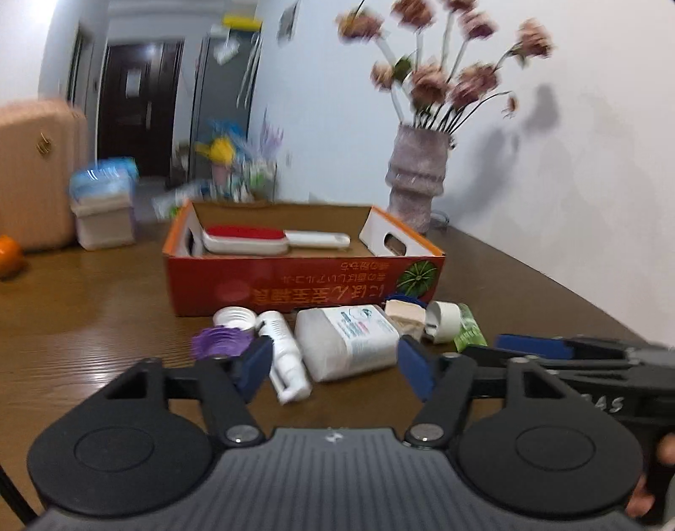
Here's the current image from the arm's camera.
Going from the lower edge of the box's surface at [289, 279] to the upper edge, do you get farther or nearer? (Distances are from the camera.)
nearer

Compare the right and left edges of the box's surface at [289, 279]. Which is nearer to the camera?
left

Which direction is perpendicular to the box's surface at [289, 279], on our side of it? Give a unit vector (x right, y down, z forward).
x=0.32, y=0.47, z=-0.83

